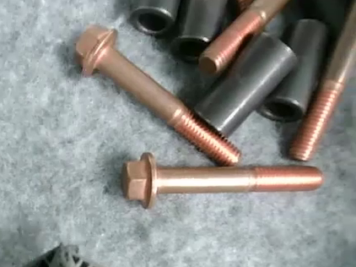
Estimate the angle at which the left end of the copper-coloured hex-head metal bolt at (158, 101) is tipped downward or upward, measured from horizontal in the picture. 39° up
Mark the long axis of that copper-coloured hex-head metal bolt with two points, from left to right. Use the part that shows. (79, 37) and (236, 163)
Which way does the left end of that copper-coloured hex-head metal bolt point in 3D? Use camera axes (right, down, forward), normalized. x=-0.77, y=-0.64, z=-0.06
